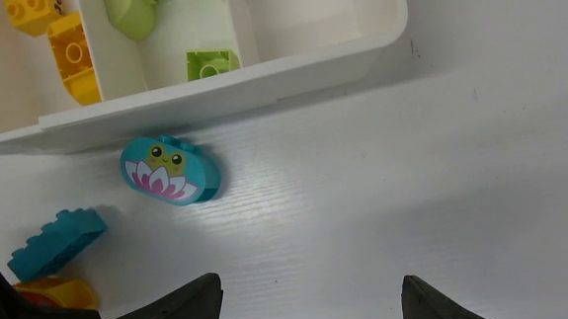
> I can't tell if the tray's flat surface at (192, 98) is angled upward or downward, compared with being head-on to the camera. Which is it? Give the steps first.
Normal (right, down, forward): (0.22, 0.97, -0.03)
Result: Down
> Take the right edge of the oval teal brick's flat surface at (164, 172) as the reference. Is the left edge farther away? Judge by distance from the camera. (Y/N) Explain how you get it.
Normal (right, down, forward): (-0.15, -0.06, -0.99)
Result: Y
